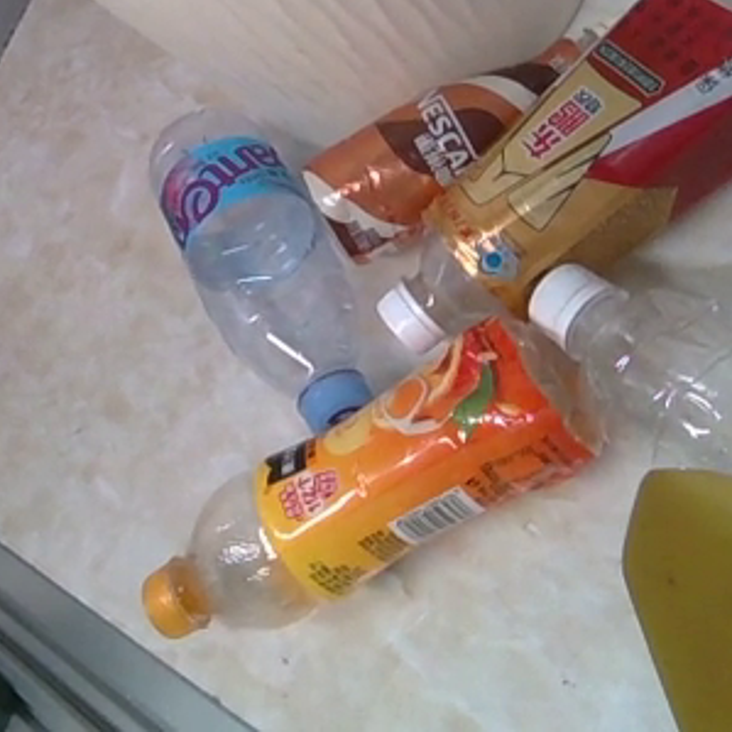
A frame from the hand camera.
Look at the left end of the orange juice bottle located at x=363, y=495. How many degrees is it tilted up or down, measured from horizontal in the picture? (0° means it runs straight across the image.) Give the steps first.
Ends: left x=152, y=625; right x=573, y=364
Result: down by 32 deg

